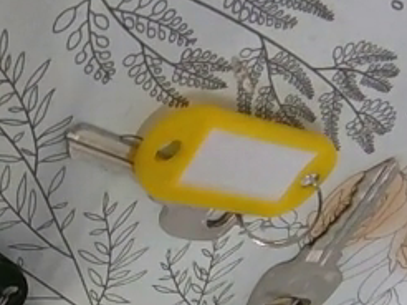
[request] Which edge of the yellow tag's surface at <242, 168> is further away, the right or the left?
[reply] The right edge
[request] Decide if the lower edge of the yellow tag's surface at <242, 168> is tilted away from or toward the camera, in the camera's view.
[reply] Away from the camera
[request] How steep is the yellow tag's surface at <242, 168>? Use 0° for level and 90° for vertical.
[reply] 1 degree
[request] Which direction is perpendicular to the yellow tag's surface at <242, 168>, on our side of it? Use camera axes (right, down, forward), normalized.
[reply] (0.45, 0.60, -0.67)
